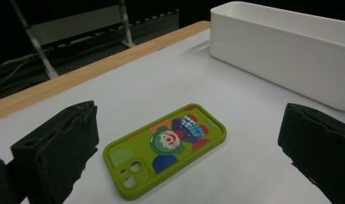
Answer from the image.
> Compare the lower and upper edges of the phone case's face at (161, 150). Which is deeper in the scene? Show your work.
Normal (right, down, forward): [-0.02, -0.74, -0.67]
Result: upper
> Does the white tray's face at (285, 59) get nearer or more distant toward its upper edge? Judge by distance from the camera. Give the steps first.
Normal (right, down, forward): [-0.73, 0.52, -0.45]
Result: nearer
